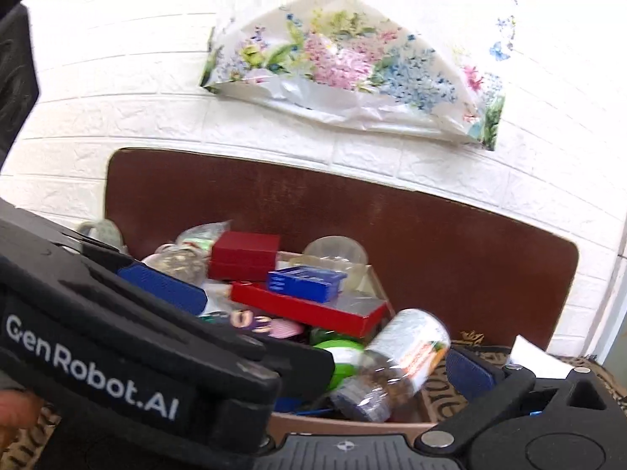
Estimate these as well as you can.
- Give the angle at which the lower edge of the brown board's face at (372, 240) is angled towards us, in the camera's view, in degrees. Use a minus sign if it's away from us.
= -11
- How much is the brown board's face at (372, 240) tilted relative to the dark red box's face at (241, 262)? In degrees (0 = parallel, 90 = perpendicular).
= 6 deg
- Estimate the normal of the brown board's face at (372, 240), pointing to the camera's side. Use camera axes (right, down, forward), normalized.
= (-0.05, 0.18, -0.98)
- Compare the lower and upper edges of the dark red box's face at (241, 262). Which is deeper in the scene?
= The lower edge
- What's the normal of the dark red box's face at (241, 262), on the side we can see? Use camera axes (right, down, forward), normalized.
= (0.05, 0.13, -0.99)
